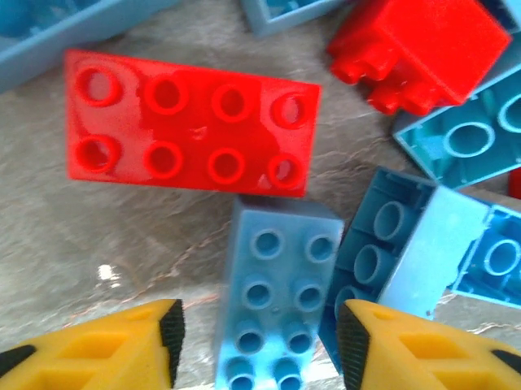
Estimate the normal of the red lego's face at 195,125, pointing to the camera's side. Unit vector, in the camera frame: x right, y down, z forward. (0.20, 0.24, -0.95)
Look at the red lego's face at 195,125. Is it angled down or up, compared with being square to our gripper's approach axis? Up
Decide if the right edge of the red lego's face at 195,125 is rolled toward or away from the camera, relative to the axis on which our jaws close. Away
